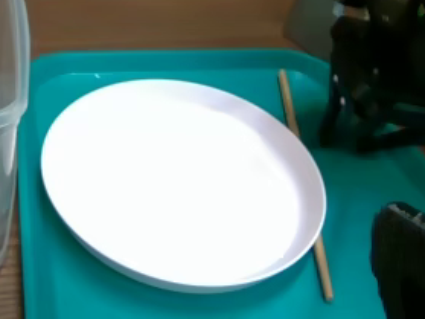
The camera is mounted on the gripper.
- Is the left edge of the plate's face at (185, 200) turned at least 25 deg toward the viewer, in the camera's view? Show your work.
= Normal (right, down, forward): (0.21, -0.72, -0.67)
Result: nope
